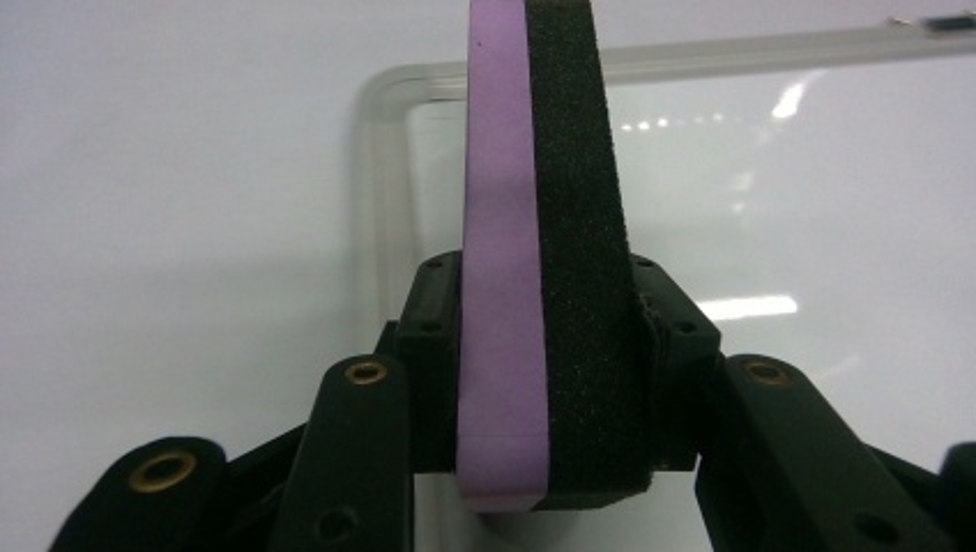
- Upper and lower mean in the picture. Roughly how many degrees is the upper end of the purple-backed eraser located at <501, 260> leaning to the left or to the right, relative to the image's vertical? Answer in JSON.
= {"direction": "left", "degrees": 1}
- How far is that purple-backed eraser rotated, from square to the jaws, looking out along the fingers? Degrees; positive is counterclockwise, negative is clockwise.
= 0
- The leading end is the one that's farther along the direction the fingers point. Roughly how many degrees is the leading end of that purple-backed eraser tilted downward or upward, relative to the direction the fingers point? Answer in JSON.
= {"direction": "up", "degrees": 49}
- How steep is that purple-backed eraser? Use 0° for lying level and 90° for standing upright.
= 4°
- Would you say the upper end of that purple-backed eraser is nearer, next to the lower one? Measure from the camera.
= no
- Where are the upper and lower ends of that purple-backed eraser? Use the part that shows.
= <498, 0> and <503, 511>
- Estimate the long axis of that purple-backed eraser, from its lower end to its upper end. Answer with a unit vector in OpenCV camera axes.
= [0.00, -0.92, 0.39]
